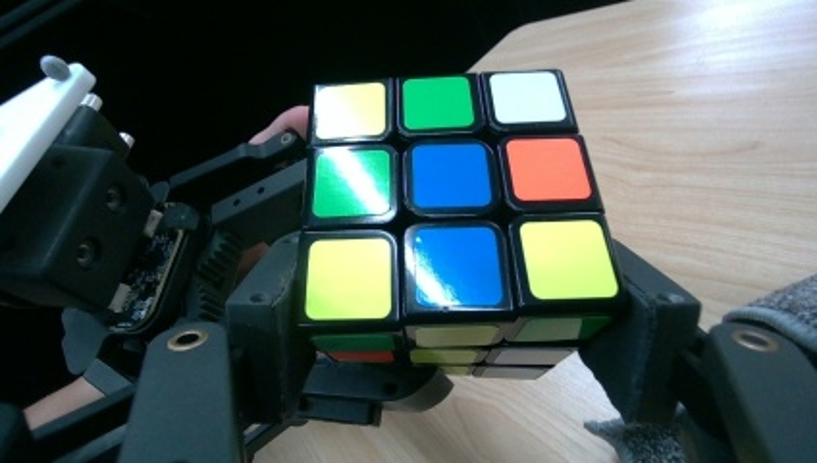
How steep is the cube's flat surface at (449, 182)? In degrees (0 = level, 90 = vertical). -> 39 deg
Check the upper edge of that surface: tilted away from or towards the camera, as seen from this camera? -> away from the camera
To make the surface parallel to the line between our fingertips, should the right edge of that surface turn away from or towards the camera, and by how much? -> turn it away from the camera by 3 deg
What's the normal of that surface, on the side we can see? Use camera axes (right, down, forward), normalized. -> [-0.04, -0.39, -0.92]
